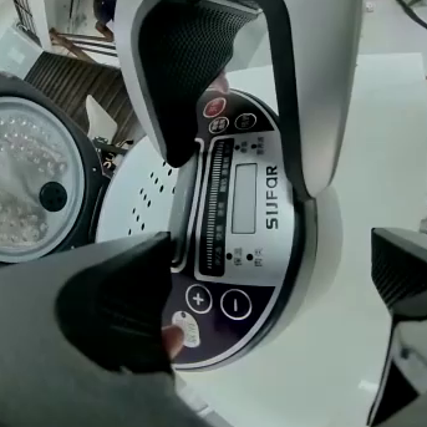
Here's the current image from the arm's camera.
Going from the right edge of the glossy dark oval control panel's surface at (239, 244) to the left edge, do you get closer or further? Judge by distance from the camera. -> Further
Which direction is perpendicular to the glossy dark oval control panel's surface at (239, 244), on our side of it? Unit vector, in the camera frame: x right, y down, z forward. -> x=-0.43, y=-0.15, z=-0.89
